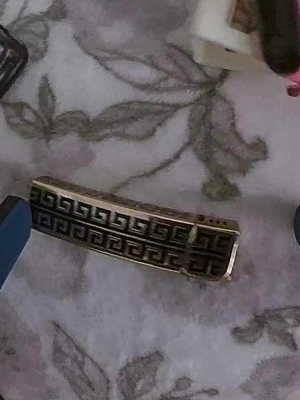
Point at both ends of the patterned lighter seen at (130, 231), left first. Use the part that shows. (26, 199) and (237, 252)
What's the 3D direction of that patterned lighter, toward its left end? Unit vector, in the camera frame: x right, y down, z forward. [-0.96, -0.21, 0.17]
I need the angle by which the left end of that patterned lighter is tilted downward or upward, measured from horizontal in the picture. upward by 14 degrees
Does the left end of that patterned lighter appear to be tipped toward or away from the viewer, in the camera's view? away from the viewer
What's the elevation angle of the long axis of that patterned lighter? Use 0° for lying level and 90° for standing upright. 1 degree
